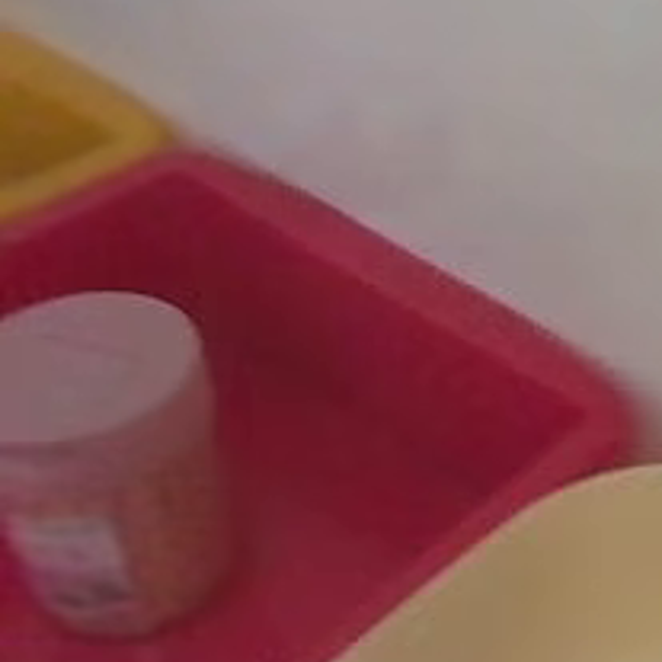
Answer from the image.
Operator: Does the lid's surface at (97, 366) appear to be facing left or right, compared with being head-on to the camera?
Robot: Left
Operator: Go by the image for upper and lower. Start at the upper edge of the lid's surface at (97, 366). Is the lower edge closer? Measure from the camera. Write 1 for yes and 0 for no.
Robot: 1
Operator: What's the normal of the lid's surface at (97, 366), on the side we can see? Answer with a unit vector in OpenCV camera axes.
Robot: x=-0.16, y=-0.66, z=-0.74
